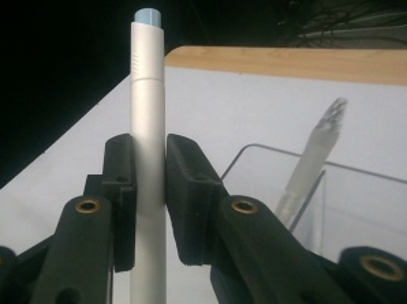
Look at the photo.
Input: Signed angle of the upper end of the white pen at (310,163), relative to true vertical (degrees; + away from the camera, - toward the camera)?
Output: 24
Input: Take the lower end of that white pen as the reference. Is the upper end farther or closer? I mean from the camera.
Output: closer
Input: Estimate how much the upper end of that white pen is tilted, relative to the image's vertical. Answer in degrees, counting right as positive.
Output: 27
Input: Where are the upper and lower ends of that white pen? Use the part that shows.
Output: (343,98) and (279,222)
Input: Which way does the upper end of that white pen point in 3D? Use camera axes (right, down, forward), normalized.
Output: x=0.27, y=-0.86, z=-0.43
